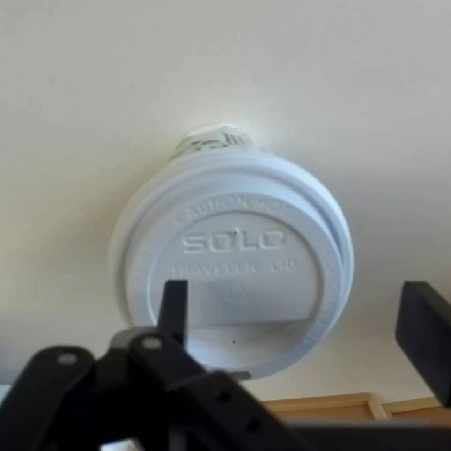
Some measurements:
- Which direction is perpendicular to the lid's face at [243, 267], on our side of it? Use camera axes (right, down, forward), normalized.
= [0.04, 0.42, -0.90]
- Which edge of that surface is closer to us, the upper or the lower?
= Upper.
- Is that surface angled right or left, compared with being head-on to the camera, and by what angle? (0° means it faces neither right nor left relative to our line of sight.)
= 5 degrees right.
